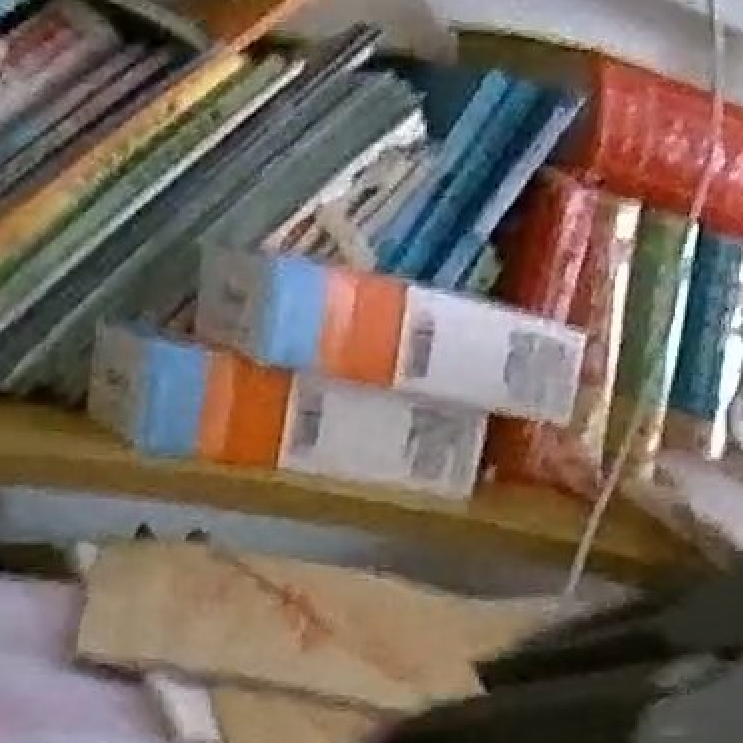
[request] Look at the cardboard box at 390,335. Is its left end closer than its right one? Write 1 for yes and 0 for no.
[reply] 1
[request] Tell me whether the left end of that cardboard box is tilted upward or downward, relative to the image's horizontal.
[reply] up
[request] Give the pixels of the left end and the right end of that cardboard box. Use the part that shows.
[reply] 197,297 and 579,383
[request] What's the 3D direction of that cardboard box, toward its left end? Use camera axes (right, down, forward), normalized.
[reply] (-0.85, -0.13, -0.52)
